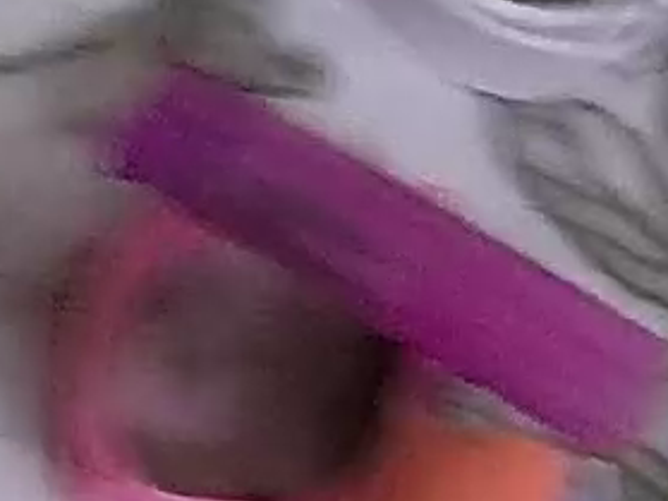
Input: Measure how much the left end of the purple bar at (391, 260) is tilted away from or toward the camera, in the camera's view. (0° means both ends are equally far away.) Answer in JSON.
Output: {"direction": "toward", "degrees": 3}
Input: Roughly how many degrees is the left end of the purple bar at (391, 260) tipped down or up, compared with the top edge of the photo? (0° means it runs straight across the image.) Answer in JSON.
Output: {"direction": "up", "degrees": 32}
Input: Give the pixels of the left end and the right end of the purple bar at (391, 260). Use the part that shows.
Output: (131, 104) and (647, 420)
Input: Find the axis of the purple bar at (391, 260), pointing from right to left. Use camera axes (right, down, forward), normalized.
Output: (-0.86, -0.52, -0.01)
